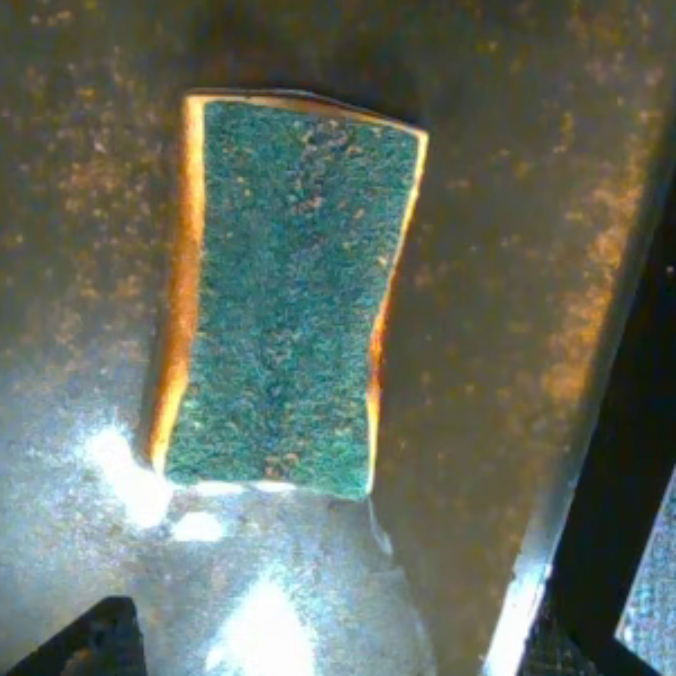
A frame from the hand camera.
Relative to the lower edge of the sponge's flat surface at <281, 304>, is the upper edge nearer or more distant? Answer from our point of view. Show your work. Normal (right, down, forward): x=0.12, y=0.26, z=-0.96
Result: Nearer.
